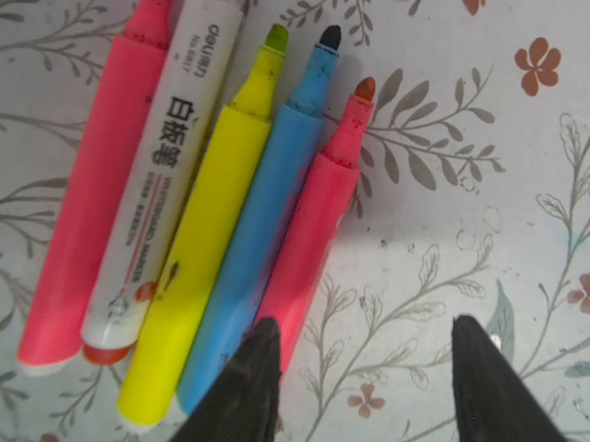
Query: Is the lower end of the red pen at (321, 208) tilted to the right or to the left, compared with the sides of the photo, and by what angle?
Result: 20 degrees left
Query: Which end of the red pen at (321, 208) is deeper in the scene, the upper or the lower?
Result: lower
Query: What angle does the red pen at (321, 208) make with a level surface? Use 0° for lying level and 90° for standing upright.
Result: 6 degrees
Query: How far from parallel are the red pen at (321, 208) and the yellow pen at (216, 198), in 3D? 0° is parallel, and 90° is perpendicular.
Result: 4 degrees
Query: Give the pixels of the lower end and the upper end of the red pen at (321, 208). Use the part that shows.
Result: (263, 365) and (370, 77)
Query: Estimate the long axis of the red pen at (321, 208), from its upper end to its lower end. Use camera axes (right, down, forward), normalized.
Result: [-0.34, 0.90, 0.26]
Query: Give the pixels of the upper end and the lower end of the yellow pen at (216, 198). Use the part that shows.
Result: (280, 26) and (132, 426)
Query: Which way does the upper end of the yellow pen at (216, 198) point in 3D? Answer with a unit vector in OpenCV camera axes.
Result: [0.34, -0.88, -0.33]
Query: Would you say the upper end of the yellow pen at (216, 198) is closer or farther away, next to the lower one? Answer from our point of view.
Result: closer
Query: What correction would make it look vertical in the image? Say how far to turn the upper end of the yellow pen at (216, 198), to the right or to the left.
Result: turn it 20 degrees left
